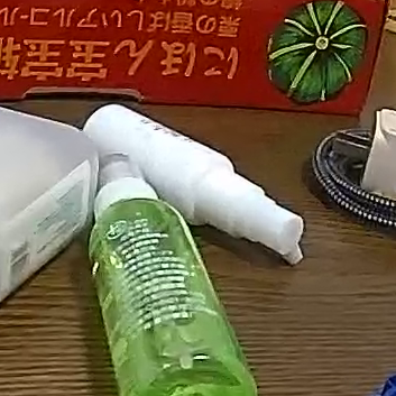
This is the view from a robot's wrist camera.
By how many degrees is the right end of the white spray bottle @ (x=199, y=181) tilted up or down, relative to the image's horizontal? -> Down by 34°
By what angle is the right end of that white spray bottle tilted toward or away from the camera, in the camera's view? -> Toward the camera by 28°
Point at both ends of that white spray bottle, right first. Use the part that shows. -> (x=304, y=254) and (x=91, y=112)
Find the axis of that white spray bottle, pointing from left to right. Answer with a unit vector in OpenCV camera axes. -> x=0.74, y=0.50, z=-0.46
